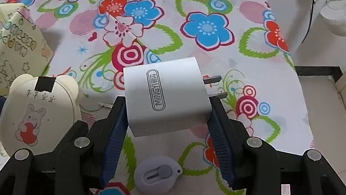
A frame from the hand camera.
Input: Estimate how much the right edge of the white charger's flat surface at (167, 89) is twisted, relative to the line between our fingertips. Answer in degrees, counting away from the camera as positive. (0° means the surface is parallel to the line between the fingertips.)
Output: -2
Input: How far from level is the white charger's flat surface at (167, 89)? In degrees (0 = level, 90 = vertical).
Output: 2 deg.
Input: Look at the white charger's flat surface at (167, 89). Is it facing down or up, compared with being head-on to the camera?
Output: Up.
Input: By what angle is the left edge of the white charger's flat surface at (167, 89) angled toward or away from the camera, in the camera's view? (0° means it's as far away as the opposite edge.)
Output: 2 deg away from the camera.
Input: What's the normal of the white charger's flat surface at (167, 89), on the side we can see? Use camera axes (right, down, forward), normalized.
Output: (-0.01, -0.45, -0.90)
